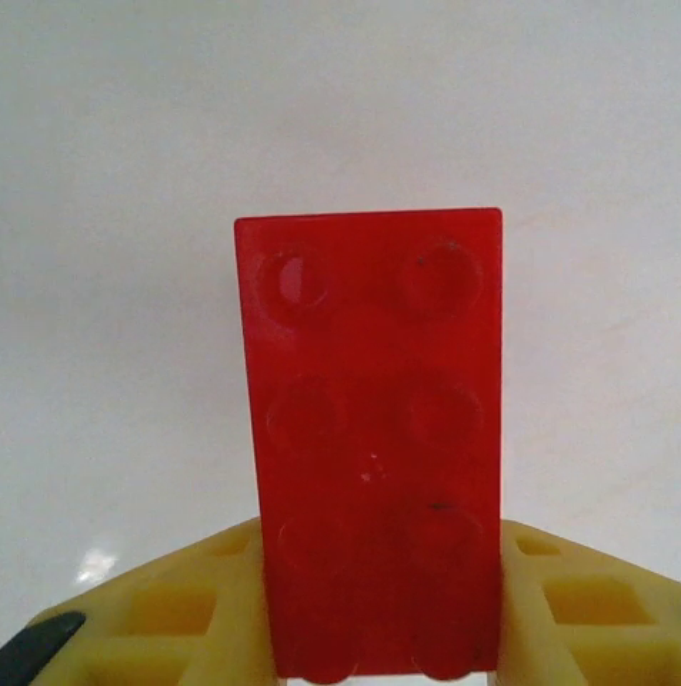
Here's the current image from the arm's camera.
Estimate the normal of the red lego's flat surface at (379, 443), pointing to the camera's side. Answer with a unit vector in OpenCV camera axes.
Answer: x=-0.04, y=0.15, z=-0.99
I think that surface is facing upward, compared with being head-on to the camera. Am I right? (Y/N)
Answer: N
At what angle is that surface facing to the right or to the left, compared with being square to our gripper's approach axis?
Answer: 3° right
